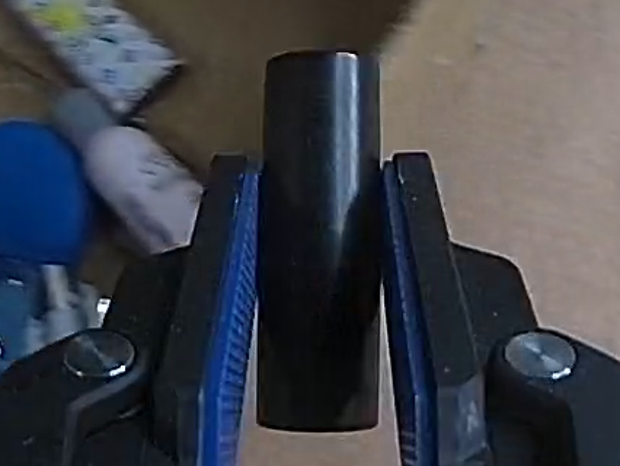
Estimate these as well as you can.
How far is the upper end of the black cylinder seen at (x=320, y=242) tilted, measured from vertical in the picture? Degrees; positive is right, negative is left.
2

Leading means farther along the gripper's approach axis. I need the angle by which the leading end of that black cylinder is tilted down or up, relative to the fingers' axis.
Up by 56°

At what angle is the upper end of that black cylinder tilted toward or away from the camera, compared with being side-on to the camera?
Away by 1°

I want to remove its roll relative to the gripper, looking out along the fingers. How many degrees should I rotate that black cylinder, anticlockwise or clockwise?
Turn it anticlockwise by 2°

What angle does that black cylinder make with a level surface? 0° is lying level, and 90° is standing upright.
16°

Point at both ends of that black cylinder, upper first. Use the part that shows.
(x=325, y=52) and (x=314, y=431)

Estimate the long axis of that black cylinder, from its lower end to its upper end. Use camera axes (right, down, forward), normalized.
(0.03, -1.00, 0.03)

